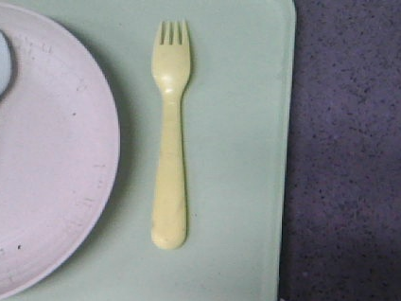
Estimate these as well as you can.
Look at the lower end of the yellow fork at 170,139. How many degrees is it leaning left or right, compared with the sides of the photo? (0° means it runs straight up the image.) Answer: 0°
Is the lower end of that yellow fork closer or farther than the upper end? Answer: closer
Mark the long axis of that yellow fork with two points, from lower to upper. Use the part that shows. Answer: 169,248 and 171,20
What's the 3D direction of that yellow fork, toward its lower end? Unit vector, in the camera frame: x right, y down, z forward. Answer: (0.00, 0.95, -0.31)
